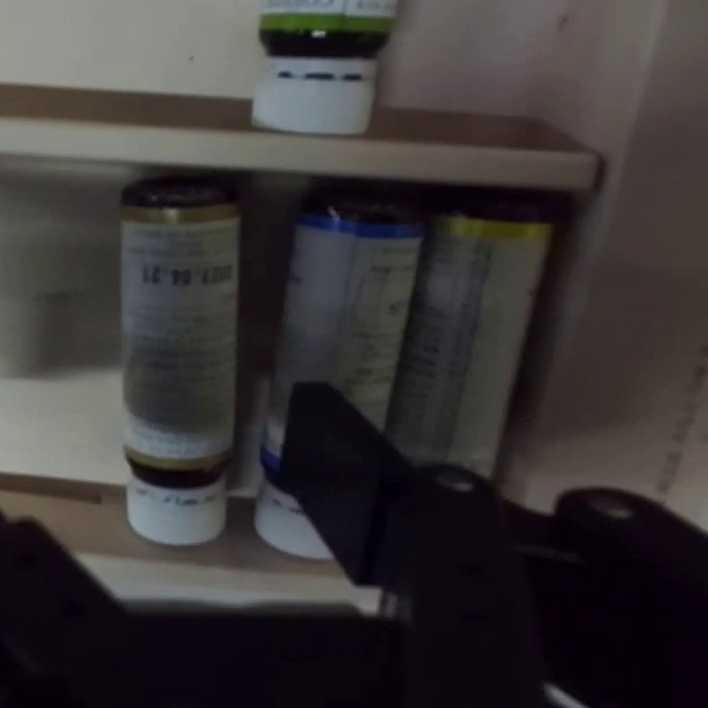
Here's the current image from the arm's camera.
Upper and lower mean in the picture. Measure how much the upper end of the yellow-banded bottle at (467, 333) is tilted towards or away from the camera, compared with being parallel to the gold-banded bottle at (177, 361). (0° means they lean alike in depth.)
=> 2° away
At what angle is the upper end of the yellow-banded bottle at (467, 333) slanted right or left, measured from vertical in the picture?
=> 14° right
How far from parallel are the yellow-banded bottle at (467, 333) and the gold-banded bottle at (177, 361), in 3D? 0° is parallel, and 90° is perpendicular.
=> 5°
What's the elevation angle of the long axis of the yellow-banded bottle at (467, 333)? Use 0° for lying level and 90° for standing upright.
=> 1°
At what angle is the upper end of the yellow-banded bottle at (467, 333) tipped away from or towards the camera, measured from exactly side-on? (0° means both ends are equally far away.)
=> 15° towards
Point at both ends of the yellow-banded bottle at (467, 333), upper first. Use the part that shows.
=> (499, 198) and (435, 464)
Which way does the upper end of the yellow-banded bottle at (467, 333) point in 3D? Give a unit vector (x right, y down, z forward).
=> (0.18, -0.94, -0.29)
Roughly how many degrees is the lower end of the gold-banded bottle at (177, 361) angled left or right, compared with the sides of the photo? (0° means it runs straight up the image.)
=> 2° left
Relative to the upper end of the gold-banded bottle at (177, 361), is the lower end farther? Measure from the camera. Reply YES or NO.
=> YES
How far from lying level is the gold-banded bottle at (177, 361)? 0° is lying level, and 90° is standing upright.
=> 1°
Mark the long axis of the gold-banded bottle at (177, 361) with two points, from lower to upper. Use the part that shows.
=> (171, 546) and (184, 178)
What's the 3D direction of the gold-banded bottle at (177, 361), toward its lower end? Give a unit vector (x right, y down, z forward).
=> (-0.10, 0.95, 0.31)
